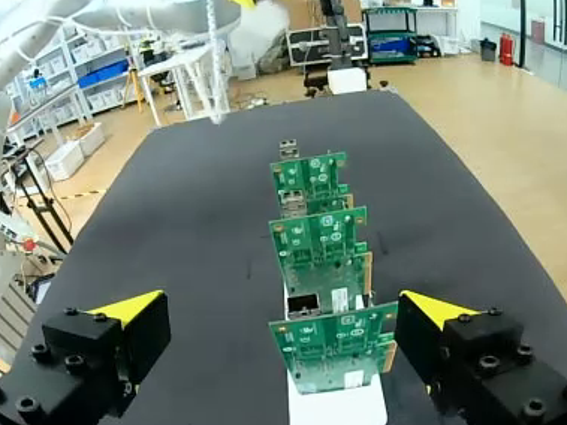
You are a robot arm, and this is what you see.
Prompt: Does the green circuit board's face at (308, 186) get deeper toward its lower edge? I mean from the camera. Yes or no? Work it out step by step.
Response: Normal (right, down, forward): [0.00, 0.62, -0.79]
Result: yes

